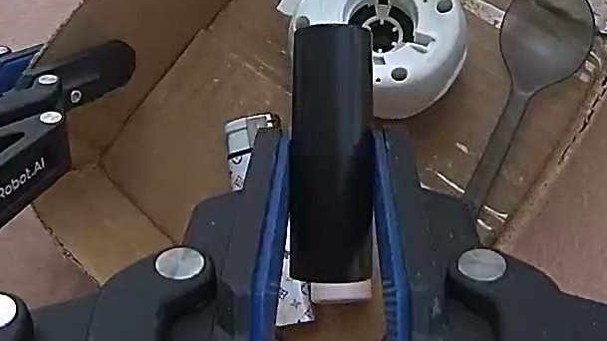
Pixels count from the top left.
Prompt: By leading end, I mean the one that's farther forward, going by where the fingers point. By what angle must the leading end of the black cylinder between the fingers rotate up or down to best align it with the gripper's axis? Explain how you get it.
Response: Ends: upper 330,24; lower 333,283
Axis, lower to upper (right, down, forward): x=0.00, y=-1.00, z=-0.02
Fingers: x=0.04, y=-0.53, z=0.85
Result: Turn it 59 deg down.

